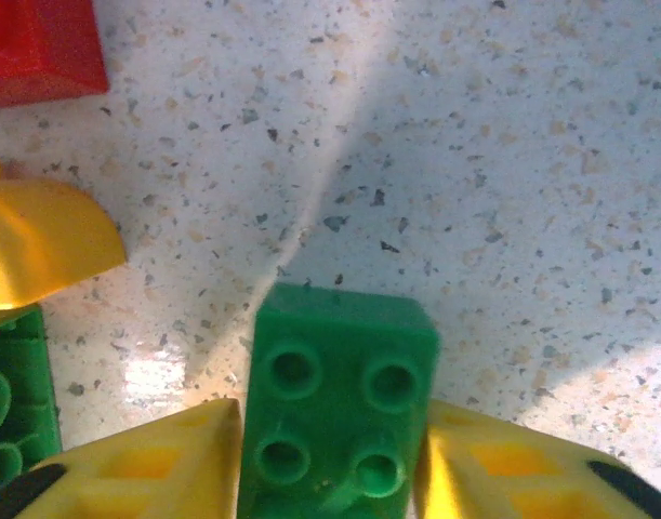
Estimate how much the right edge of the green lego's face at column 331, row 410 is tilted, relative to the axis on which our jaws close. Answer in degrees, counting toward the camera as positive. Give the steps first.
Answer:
Normal (right, down, forward): [0.04, 0.14, -0.99]
Line between the fingertips: [1.00, -0.01, 0.02]
Result: -1
